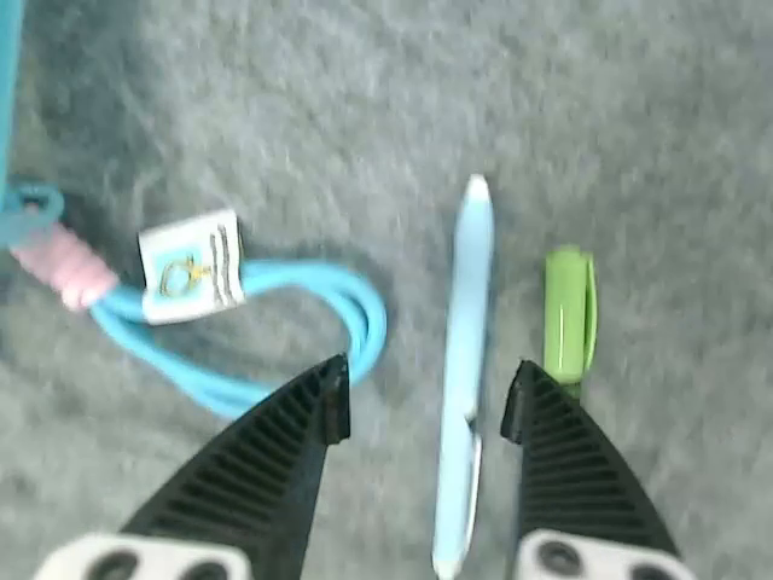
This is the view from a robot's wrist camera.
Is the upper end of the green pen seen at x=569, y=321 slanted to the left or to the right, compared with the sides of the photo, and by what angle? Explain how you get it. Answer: Ends: upper x=570, y=246; lower x=569, y=396
Result: 1° right
